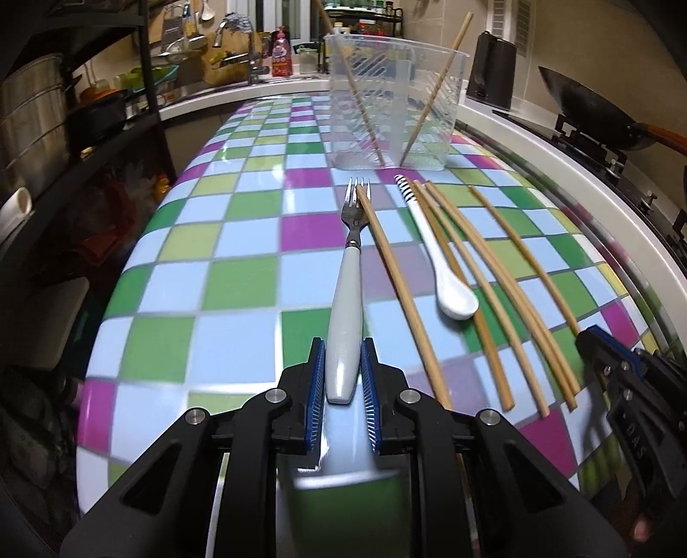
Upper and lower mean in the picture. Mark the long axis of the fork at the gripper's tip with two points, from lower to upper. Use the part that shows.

x=340, y=404 and x=357, y=180

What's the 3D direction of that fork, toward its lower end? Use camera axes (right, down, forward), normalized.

[-0.07, 0.69, -0.72]

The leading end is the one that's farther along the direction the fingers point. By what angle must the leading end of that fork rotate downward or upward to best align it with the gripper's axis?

turn it down by 28 degrees

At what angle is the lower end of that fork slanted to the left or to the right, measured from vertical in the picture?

left by 4 degrees

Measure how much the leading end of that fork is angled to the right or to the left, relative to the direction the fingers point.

right by 5 degrees

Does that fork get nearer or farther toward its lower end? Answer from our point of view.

nearer

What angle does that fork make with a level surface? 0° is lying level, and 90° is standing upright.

5 degrees

